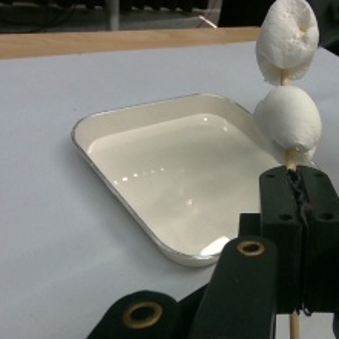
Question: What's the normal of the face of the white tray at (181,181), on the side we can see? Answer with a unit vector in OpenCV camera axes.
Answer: x=0.10, y=-0.74, z=-0.66

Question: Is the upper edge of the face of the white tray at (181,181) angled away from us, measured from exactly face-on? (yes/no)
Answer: yes

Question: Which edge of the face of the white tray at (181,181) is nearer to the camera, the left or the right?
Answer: left

